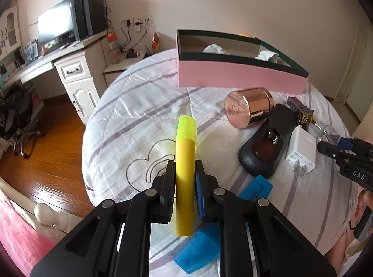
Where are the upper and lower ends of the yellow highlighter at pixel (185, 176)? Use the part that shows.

(186, 115) and (182, 236)

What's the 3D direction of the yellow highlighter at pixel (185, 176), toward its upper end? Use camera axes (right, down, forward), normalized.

(0.03, -0.94, 0.35)

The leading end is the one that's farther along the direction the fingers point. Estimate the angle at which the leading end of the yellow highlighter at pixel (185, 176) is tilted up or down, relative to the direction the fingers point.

50 degrees up

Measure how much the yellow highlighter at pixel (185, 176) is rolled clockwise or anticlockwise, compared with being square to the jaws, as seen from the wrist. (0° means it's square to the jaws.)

3 degrees clockwise

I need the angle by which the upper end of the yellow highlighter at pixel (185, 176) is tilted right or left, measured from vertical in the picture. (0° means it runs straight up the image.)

2 degrees right

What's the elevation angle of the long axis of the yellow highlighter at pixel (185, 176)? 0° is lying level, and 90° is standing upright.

17 degrees

